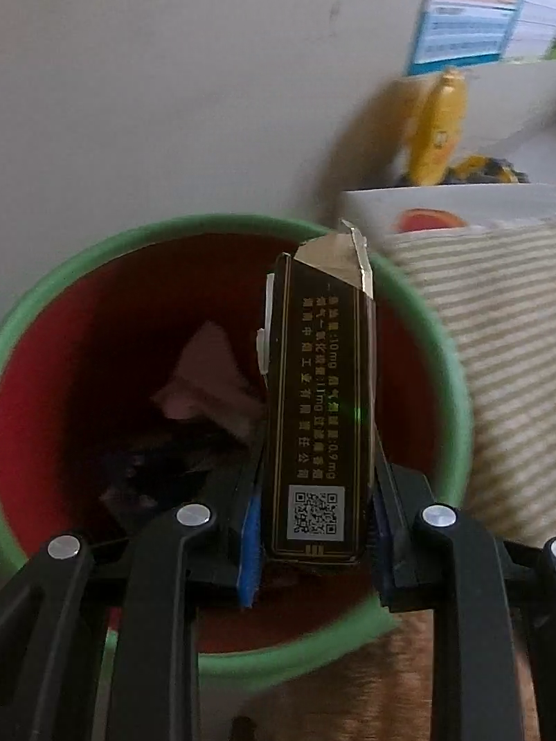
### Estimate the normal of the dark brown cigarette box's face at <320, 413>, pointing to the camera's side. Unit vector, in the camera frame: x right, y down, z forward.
x=-0.18, y=-0.22, z=-0.96

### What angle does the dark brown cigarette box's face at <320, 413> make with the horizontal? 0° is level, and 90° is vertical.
20 degrees

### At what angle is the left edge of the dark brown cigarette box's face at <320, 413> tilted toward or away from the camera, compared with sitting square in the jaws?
Away from the camera by 6 degrees

